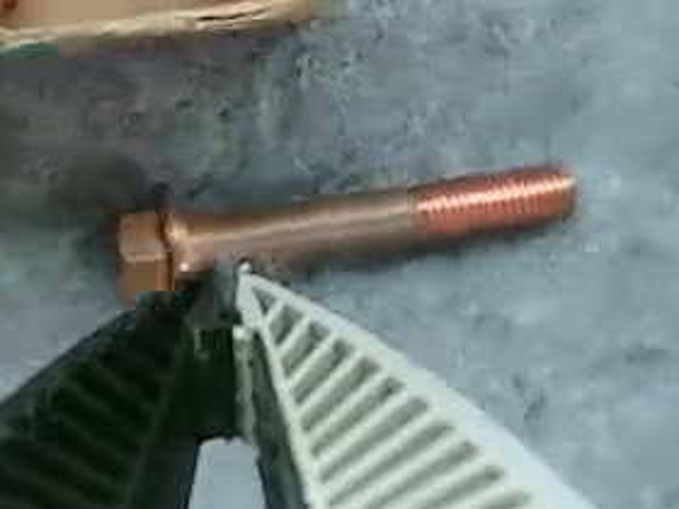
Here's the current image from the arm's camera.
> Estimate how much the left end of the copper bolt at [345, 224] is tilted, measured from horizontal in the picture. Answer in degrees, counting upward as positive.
-8
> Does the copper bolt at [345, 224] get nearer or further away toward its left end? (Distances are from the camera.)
Nearer
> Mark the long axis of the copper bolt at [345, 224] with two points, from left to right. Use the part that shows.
[118, 256] and [577, 192]
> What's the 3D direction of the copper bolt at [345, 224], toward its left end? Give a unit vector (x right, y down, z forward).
x=-0.95, y=0.14, z=-0.27
